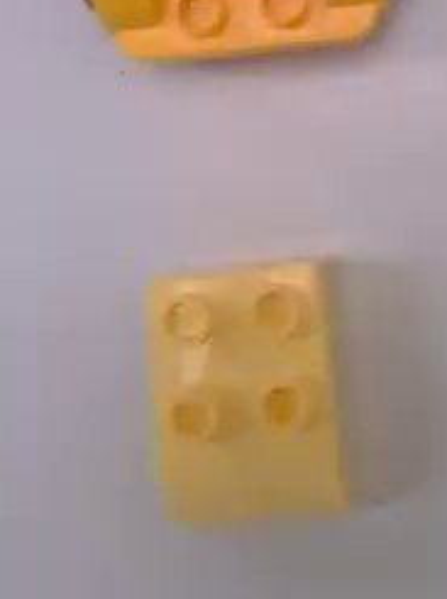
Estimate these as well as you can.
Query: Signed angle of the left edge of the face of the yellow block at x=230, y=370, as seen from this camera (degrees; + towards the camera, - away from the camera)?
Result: -7
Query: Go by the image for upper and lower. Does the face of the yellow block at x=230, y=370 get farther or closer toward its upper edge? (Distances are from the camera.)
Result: Closer
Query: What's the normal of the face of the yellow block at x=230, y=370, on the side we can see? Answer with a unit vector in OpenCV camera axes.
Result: x=-0.13, y=0.13, z=-0.98
